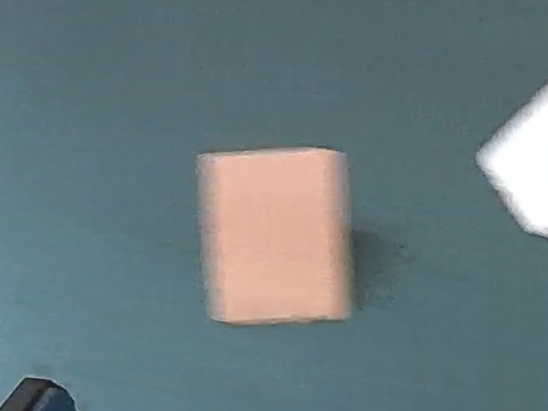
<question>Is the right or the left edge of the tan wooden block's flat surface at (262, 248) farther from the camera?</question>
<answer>the left edge</answer>
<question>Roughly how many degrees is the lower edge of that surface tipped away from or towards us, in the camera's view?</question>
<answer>away from us by 9°</answer>
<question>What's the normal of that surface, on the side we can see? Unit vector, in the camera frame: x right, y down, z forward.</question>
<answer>x=-0.23, y=0.09, z=-0.97</answer>
